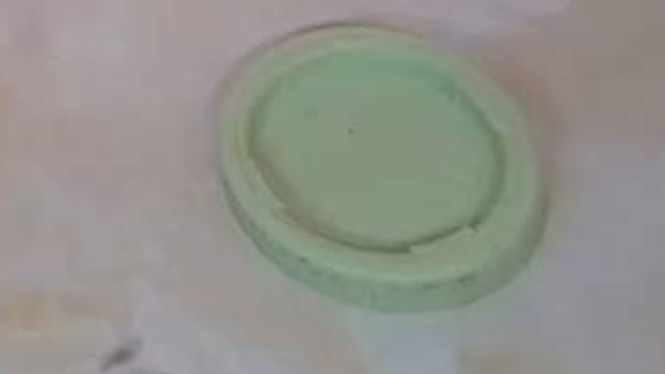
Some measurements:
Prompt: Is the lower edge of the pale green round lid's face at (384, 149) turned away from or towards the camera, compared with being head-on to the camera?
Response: towards

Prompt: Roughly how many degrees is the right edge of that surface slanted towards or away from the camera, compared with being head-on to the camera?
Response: towards by 4 degrees

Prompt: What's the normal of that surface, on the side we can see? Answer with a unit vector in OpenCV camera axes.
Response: [-0.07, -0.52, -0.85]

